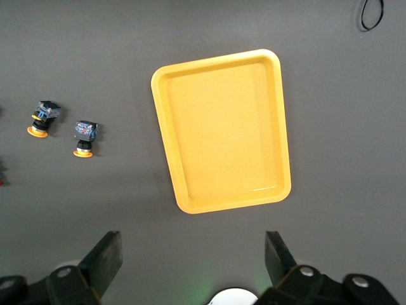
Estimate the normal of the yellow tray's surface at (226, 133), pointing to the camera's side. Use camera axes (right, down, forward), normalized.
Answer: x=-0.04, y=0.26, z=-0.97
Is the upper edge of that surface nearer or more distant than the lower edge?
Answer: Nearer.
